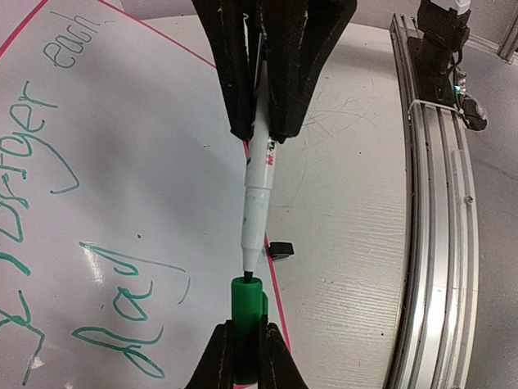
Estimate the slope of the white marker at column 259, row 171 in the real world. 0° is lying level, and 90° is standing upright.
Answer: 28°
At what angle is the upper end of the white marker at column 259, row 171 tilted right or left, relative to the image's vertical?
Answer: Right by 4°
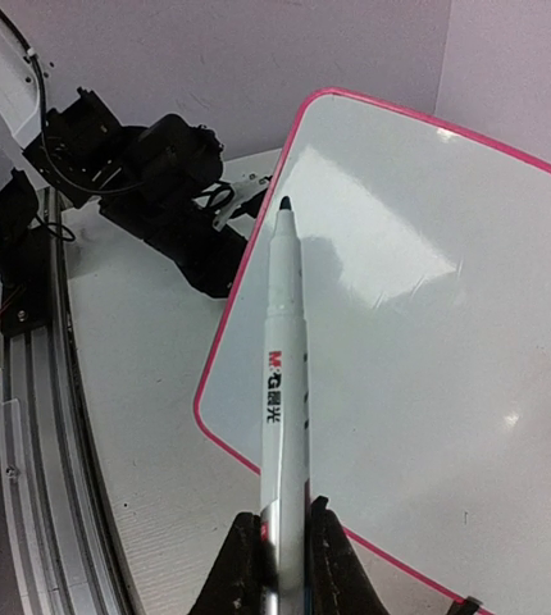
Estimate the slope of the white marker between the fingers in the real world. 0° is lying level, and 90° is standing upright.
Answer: 18°
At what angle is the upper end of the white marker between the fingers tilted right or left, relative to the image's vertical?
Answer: Right by 1°
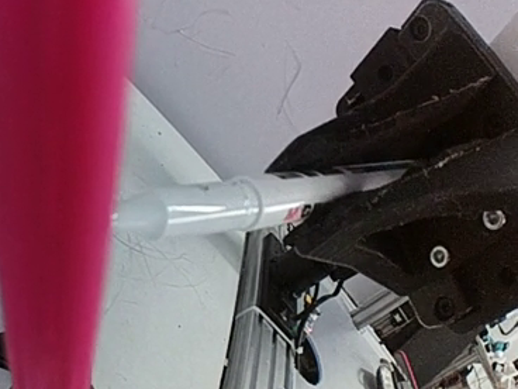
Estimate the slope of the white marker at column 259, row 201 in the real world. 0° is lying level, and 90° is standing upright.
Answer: 25°
